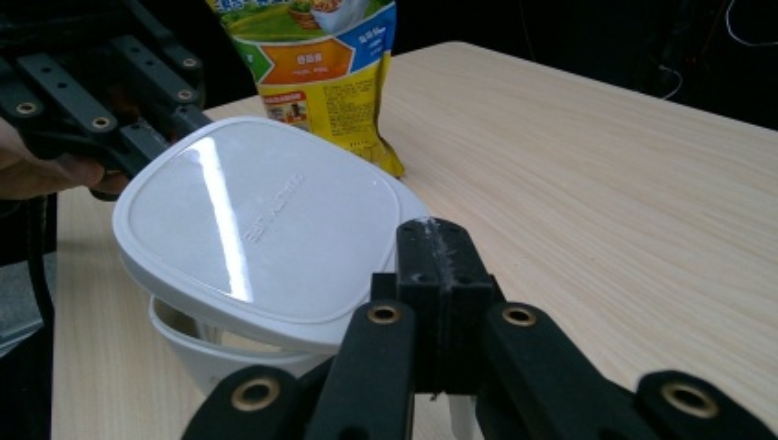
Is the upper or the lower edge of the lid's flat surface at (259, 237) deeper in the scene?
the upper edge
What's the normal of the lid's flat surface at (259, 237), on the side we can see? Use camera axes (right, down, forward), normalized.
x=0.21, y=-0.57, z=-0.79
